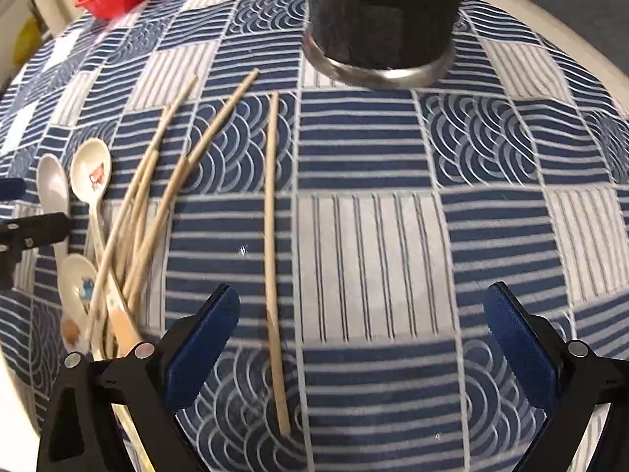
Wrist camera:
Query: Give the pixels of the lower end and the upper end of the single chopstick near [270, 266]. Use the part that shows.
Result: [286, 436] and [275, 93]
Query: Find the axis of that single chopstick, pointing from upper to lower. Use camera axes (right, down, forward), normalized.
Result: x=0.05, y=0.96, z=-0.29
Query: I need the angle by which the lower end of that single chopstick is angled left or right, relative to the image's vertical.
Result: 2 deg right
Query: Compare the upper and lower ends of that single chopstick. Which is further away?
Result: upper
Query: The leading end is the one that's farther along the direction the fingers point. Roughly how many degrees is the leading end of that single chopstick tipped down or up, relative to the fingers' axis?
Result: 53 deg up
